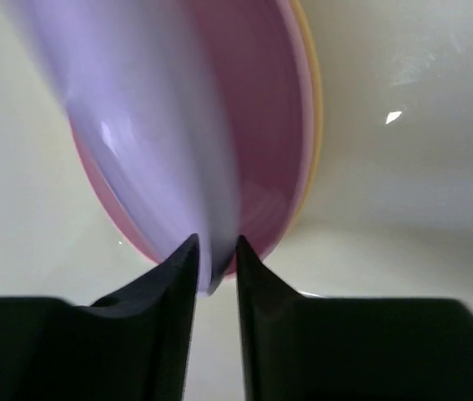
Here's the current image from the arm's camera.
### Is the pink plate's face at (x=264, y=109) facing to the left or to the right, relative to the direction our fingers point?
left

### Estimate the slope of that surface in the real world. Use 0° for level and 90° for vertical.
20°

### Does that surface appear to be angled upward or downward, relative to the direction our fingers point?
up

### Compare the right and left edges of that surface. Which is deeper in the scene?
the left edge

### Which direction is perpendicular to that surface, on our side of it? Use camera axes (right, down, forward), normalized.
x=-0.30, y=0.38, z=-0.88

